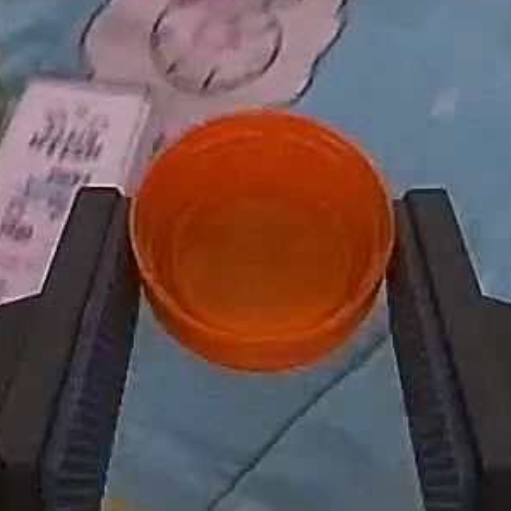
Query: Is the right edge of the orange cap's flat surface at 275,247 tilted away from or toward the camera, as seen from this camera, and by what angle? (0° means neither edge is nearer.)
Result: 2 deg toward
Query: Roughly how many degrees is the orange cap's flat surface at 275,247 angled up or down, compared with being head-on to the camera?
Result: 18 deg up
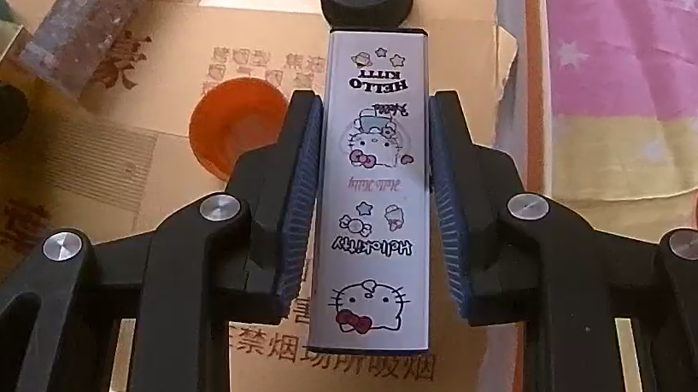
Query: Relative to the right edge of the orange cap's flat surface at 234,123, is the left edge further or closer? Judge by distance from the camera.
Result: Further
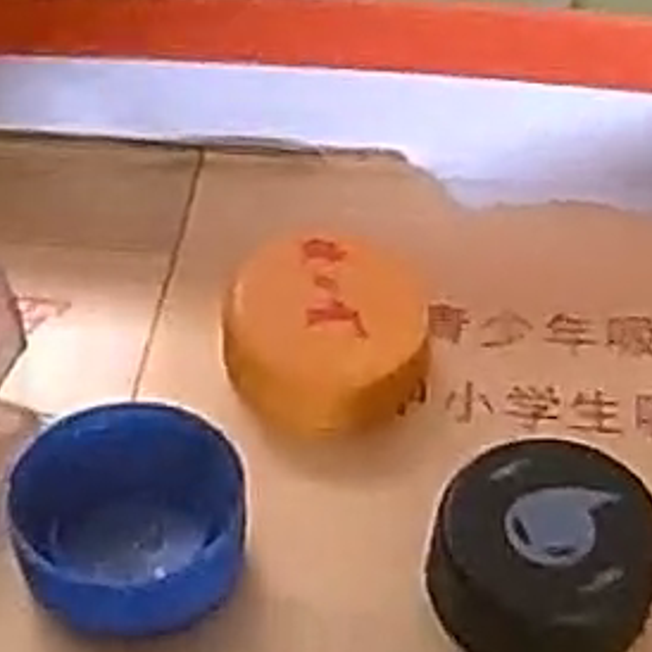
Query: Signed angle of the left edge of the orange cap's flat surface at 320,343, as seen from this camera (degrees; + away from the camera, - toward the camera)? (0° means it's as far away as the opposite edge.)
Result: 3
